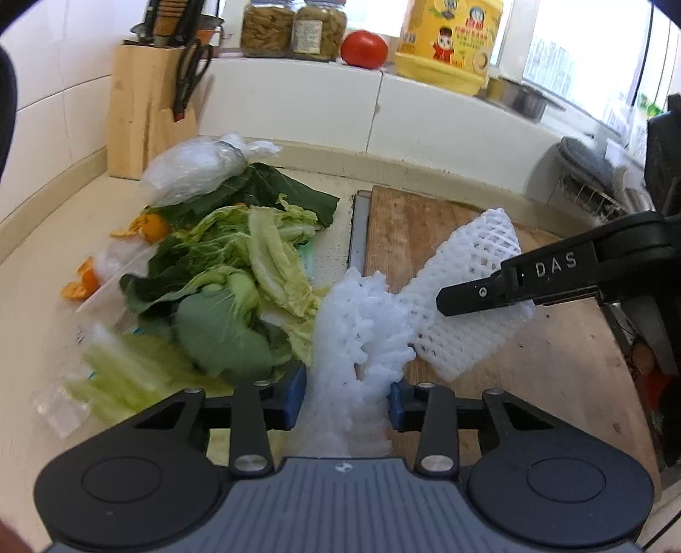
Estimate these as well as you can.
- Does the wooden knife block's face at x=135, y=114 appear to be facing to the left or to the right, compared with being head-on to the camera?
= To the left.
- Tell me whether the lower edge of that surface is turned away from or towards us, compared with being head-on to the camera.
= Away from us.
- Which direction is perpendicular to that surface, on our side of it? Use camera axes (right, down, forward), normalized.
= [-0.22, 0.61, -0.76]
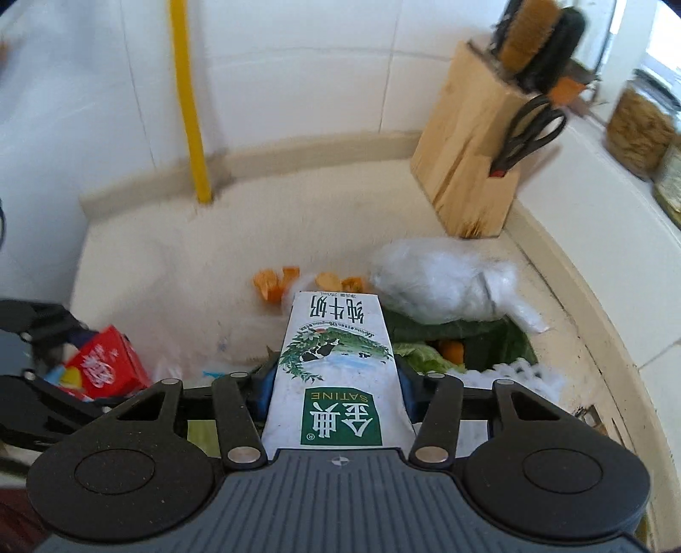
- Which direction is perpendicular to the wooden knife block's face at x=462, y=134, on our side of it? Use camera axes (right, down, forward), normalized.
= [-0.98, 0.13, -0.18]
